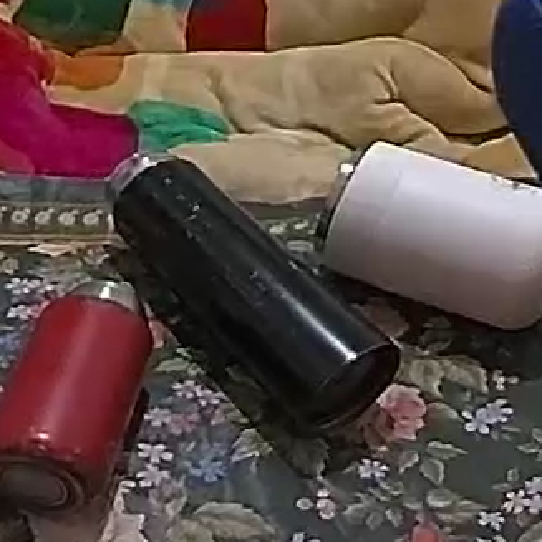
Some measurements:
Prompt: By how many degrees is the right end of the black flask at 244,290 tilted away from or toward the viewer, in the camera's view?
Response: Toward by 34 degrees.

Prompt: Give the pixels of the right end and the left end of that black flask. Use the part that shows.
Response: 368,408 and 123,167

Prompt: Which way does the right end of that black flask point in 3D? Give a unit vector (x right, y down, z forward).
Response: (0.60, 0.59, -0.54)

